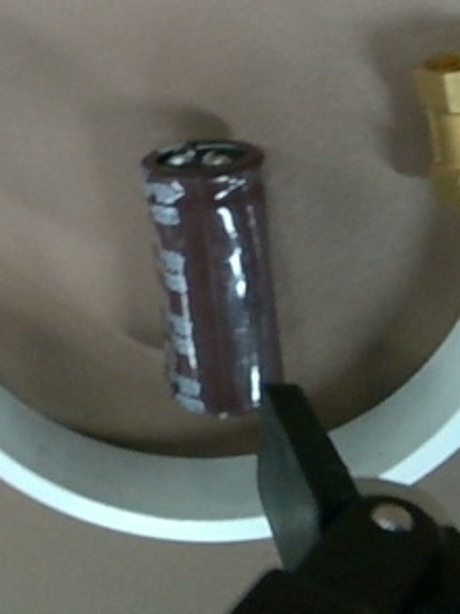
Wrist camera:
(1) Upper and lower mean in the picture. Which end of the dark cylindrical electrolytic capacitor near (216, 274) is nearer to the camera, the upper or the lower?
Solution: upper
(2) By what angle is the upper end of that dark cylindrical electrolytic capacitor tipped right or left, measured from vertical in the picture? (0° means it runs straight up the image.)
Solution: 6° left
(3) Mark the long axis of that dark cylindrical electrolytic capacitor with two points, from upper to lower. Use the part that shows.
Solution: (202, 141) and (230, 415)
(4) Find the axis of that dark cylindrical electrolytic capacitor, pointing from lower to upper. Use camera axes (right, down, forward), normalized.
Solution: [-0.08, -0.91, -0.41]
